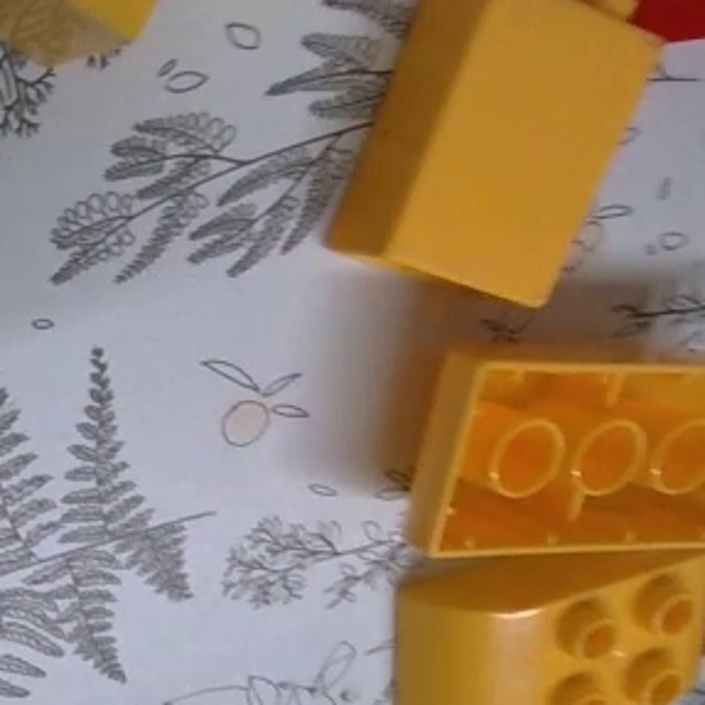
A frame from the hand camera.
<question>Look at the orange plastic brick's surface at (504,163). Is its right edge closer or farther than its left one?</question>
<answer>farther</answer>
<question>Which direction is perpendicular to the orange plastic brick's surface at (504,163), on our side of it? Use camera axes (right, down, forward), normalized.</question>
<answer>(0.55, 0.19, -0.81)</answer>
